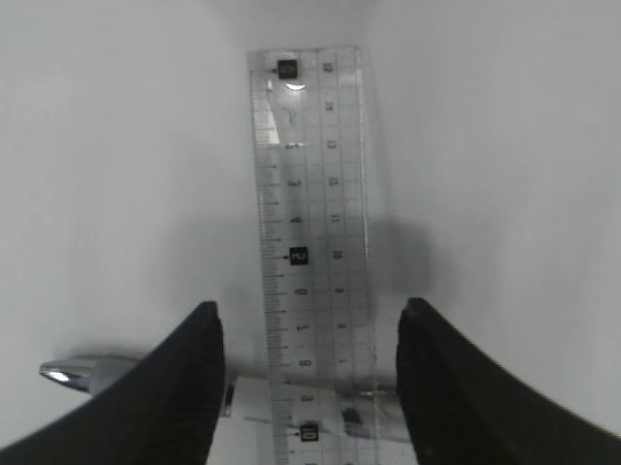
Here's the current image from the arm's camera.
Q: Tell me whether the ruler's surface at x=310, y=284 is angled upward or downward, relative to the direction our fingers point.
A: upward
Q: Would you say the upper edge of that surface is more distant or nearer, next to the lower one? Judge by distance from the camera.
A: nearer
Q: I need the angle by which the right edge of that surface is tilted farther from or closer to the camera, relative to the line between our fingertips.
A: closer to the camera by 1°
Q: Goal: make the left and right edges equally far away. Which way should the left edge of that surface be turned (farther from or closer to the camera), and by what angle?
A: 0°
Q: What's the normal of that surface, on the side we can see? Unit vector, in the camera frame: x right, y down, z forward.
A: x=0.00, y=0.12, z=-0.99
